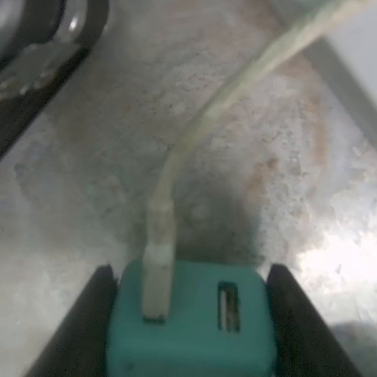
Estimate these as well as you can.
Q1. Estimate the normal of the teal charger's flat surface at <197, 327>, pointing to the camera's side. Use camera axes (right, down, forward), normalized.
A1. x=0.08, y=-0.73, z=-0.68

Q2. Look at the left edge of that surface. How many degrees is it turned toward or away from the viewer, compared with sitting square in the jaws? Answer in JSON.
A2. {"direction": "toward", "degrees": 5}

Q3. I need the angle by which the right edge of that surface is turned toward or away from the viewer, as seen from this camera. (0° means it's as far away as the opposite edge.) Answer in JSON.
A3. {"direction": "away", "degrees": 6}

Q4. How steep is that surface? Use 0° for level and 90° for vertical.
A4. 74°

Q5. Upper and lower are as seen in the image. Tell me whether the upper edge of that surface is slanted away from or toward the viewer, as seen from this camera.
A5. away

